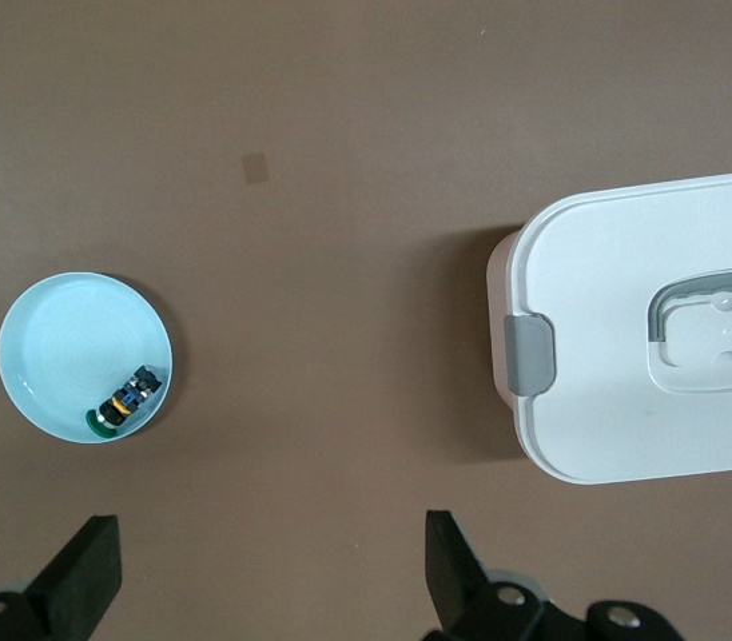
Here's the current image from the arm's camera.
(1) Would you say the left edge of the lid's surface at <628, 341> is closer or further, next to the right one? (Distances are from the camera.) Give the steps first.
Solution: Normal (right, down, forward): (0.11, 0.12, -0.99)
Result: Closer
